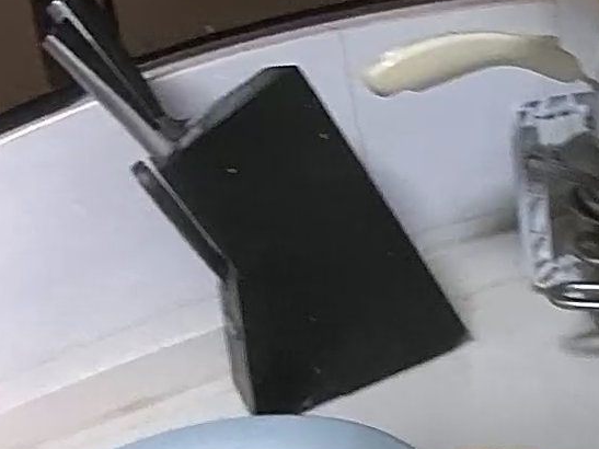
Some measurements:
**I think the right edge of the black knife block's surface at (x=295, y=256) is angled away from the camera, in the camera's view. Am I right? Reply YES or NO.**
YES

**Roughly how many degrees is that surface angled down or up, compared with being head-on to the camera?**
17 deg down.

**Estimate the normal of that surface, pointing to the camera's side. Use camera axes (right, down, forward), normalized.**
(0.26, 0.24, -0.94)

